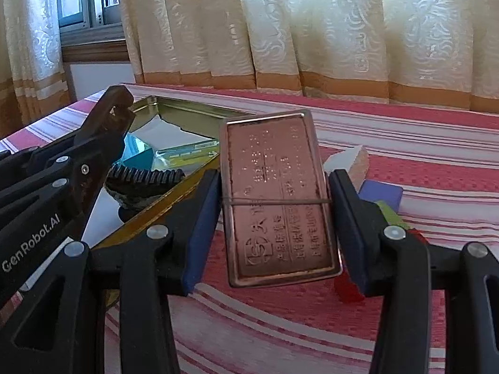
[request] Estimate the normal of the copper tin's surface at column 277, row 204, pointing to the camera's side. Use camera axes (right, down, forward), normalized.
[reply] x=-0.11, y=-0.36, z=-0.93
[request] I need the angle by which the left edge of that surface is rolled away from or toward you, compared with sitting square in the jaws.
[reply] 3 degrees away from me
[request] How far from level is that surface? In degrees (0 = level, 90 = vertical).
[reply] 31 degrees
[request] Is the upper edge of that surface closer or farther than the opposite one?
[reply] farther
